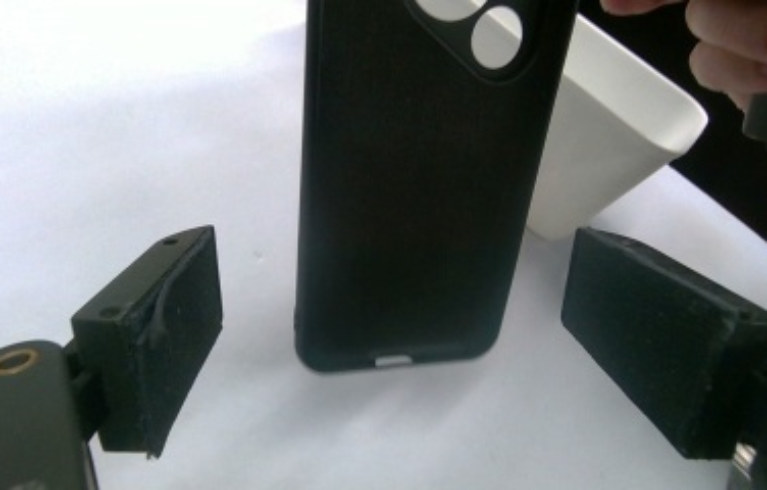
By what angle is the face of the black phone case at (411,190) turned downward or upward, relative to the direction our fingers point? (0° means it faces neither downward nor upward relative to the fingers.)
4° down
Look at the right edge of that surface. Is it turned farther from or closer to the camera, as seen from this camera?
farther
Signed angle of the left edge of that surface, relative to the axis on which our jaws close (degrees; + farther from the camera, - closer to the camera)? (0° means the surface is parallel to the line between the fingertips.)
-16
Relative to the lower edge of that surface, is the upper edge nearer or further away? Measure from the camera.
nearer
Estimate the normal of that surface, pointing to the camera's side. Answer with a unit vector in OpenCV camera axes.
x=0.34, y=0.35, z=-0.87
